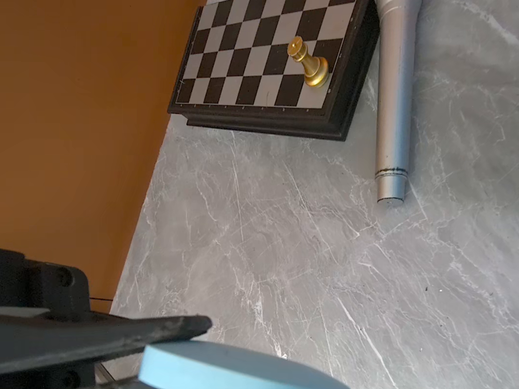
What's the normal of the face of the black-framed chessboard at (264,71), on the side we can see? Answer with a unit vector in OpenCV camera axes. [-0.66, -0.32, -0.68]
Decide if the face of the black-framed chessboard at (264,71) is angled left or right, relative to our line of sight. Left.
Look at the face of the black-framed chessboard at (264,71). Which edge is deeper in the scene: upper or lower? Upper.
